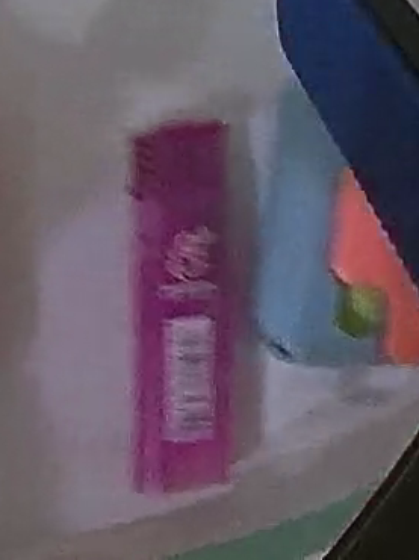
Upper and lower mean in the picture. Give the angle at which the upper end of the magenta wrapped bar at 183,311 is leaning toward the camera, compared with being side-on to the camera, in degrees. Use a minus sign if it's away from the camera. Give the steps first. Ends: upper 184,119; lower 172,498
Axis, lower to upper (right, down, forward): x=-0.03, y=-1.00, z=-0.01
Result: 3
